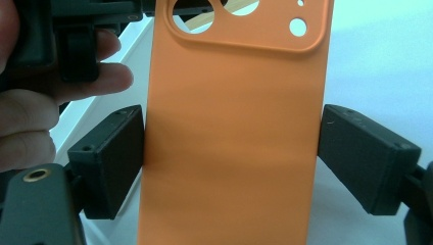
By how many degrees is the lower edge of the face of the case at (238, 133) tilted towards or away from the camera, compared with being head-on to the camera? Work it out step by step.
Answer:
Normal (right, down, forward): [-0.02, 0.10, -0.99]
Result: away from the camera by 8°
